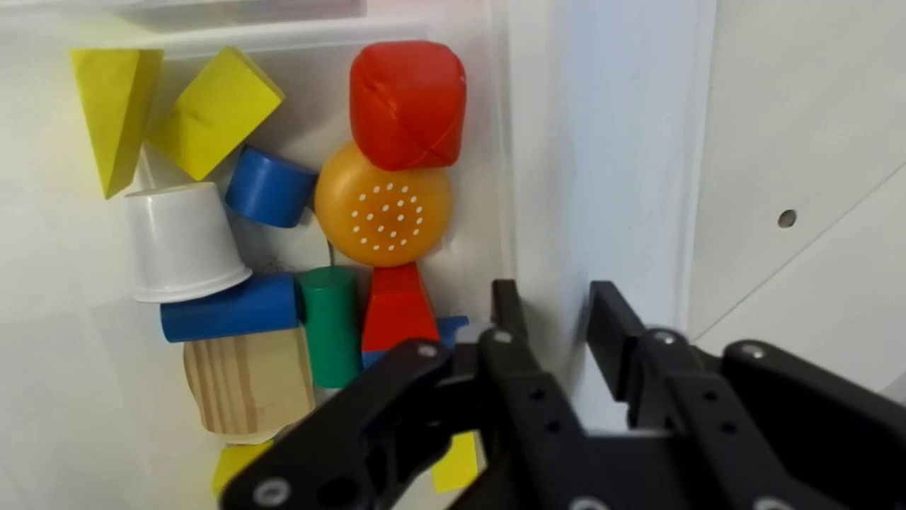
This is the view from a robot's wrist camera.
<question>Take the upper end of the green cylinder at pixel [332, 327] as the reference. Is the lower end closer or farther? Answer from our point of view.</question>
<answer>farther</answer>
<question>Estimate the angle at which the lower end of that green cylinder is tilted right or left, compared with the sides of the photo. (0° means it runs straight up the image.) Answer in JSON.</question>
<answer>{"direction": "right", "degrees": 6}</answer>
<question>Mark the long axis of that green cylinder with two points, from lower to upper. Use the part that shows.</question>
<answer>[338, 388] and [325, 266]</answer>
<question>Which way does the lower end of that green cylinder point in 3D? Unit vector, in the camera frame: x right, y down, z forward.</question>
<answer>(0.02, 0.94, 0.33)</answer>
